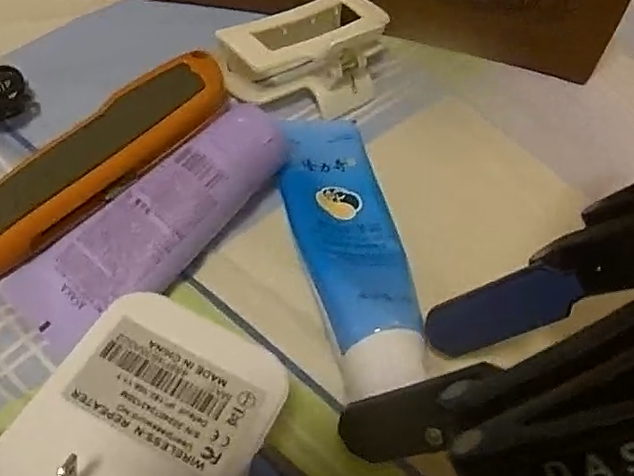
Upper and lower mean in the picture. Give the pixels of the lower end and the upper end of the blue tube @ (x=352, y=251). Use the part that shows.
(x=393, y=389) and (x=303, y=116)
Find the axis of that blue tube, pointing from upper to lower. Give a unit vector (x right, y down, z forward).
(0.22, 0.74, -0.64)
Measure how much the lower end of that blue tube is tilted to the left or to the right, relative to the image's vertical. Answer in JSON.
{"direction": "right", "degrees": 18}
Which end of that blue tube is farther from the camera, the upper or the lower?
Upper.
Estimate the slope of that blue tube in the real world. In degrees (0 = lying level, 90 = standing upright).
6°.
